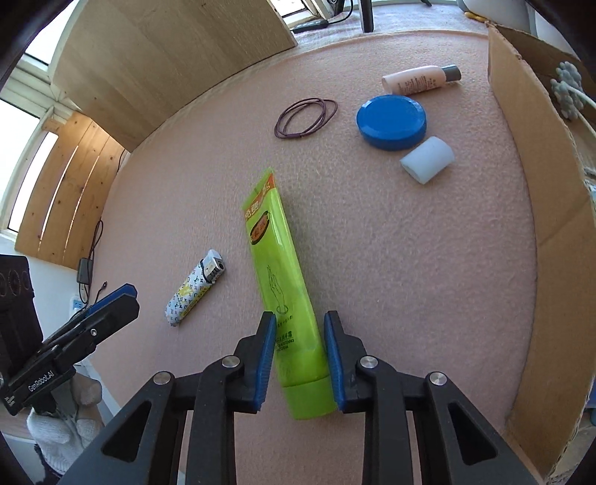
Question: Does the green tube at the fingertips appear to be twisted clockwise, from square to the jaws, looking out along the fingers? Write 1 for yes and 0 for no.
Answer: 0

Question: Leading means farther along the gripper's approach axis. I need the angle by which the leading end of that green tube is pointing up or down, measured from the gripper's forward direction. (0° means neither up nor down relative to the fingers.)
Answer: 50° up.

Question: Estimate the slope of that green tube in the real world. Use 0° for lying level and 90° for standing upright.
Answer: 2°.

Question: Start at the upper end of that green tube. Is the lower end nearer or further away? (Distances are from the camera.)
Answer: Nearer.

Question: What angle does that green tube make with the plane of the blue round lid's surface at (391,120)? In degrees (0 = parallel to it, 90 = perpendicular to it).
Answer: 5°.

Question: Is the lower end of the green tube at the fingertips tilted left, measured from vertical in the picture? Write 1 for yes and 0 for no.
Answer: 0

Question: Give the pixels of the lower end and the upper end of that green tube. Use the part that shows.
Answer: (318,416) and (255,171)

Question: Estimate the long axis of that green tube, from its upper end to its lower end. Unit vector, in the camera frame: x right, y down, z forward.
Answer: [0.25, 0.84, -0.48]

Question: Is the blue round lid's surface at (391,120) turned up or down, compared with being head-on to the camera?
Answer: Up.

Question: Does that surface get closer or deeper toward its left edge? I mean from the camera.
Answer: Deeper.

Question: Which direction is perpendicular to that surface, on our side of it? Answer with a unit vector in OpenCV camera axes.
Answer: [-0.45, -0.25, -0.85]

